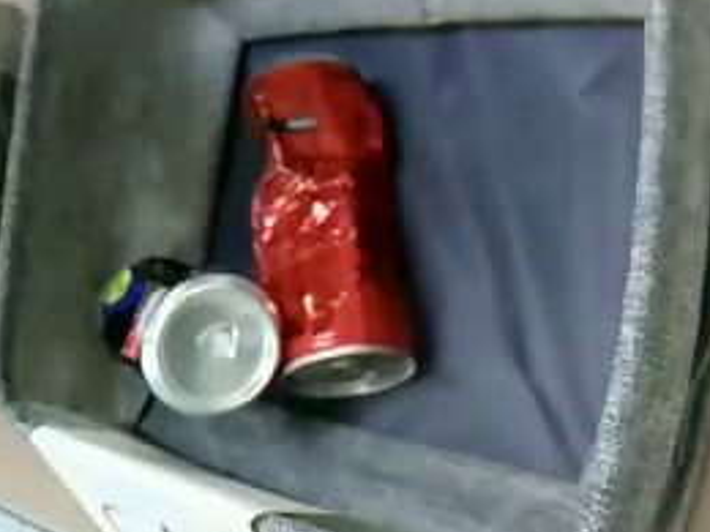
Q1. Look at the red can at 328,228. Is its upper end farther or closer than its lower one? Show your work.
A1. Ends: upper 302,61; lower 348,396
Axis, lower to upper (right, down, forward): x=-0.12, y=-0.95, z=0.28
Result: farther

